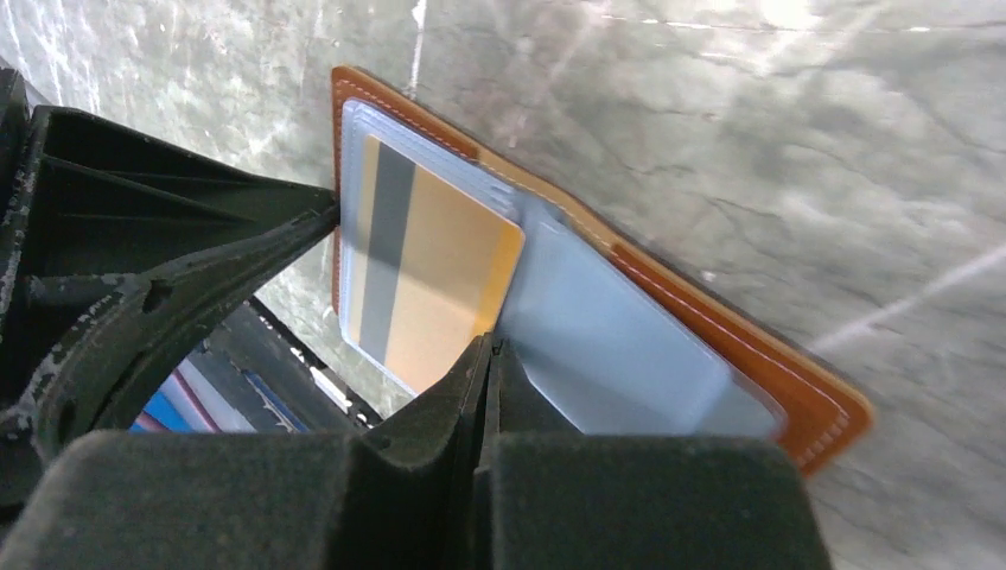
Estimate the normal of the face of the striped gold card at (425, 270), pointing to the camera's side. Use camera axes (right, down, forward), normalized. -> [-0.58, 0.39, -0.72]
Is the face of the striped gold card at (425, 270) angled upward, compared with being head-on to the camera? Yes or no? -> No.
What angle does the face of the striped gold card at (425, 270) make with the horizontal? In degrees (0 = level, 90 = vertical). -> 3 deg.
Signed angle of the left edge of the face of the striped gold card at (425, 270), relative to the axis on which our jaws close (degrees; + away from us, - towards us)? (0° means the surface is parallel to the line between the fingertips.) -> 34
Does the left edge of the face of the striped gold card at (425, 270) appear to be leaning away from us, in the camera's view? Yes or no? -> Yes.
